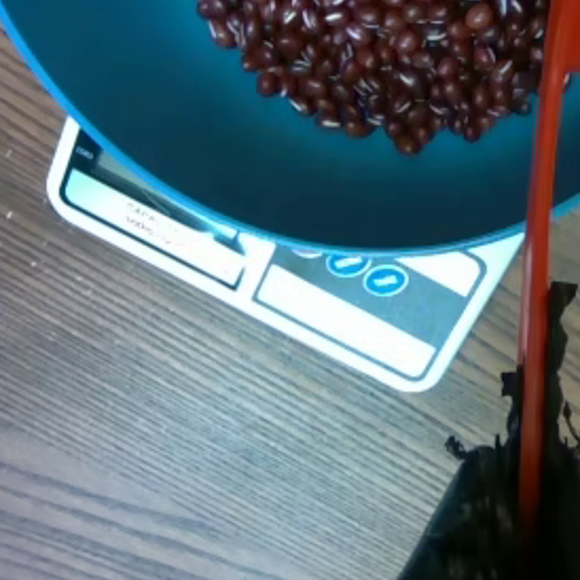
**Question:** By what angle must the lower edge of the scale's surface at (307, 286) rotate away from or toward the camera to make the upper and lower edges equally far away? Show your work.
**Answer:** Normal (right, down, forward): (-0.35, 0.38, -0.86)
Result: Turn it 23 degrees toward the camera.

